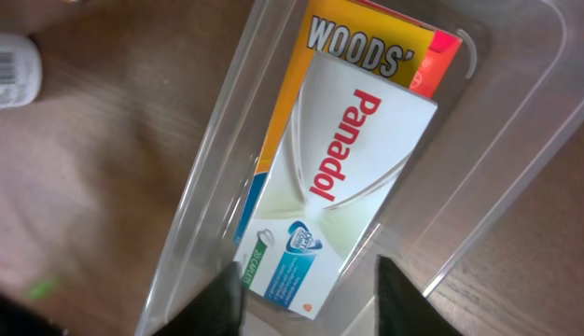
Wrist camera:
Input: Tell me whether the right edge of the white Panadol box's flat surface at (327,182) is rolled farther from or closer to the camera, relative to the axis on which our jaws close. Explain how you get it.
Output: Normal (right, down, forward): x=-0.23, y=0.31, z=-0.92
Line between the fingertips: x=1.00, y=0.01, z=-0.02
Result: Closer to the camera.
